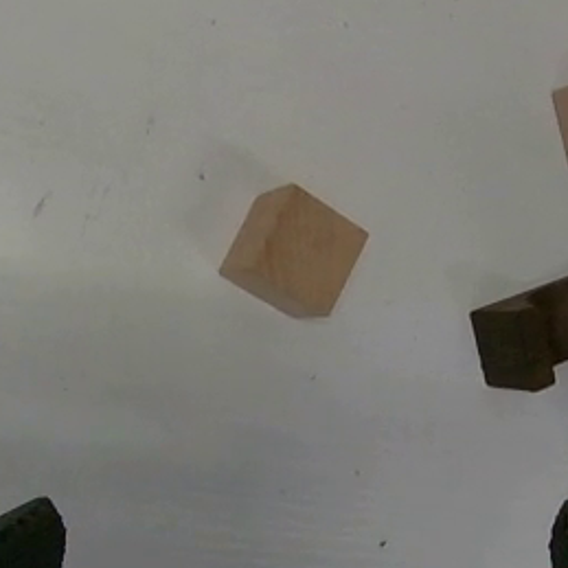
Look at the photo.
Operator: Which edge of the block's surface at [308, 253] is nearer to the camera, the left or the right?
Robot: The left edge.
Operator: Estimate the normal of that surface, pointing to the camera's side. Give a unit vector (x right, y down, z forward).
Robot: [0.38, -0.02, -0.92]
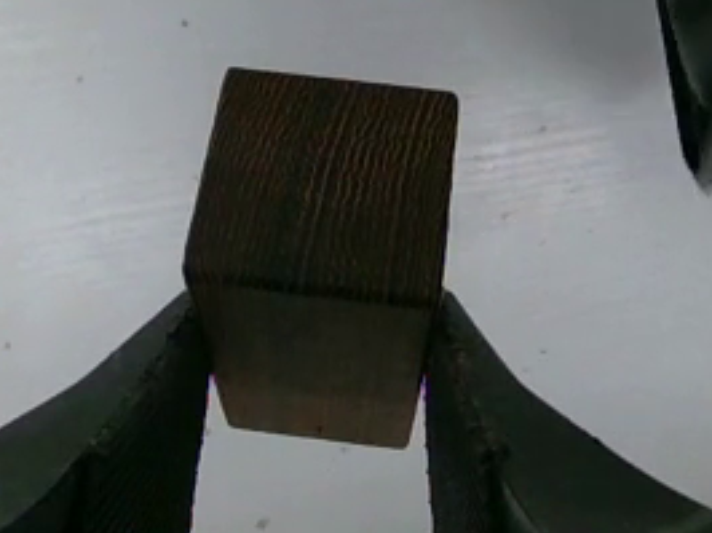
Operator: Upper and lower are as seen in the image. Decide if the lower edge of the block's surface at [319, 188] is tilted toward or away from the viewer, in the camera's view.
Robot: Toward the viewer.
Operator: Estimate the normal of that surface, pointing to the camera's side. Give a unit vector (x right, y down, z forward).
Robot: [0.00, -0.44, -0.90]
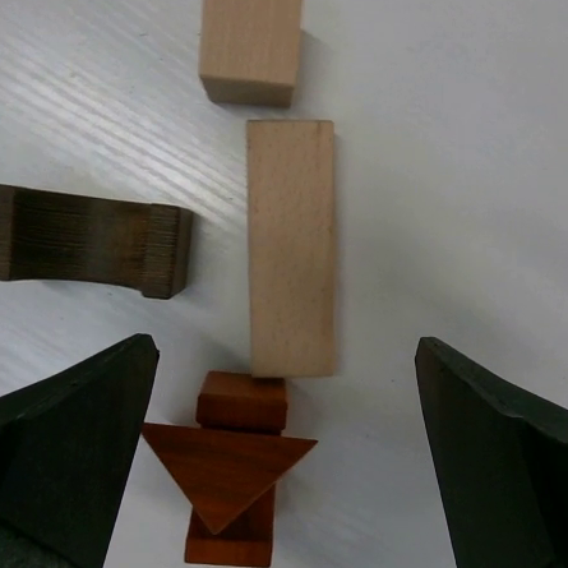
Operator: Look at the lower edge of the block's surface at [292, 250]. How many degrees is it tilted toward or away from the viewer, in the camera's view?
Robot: Away from the viewer by 2°.
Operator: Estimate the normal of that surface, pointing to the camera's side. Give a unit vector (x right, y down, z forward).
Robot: [0.01, 0.10, -0.99]
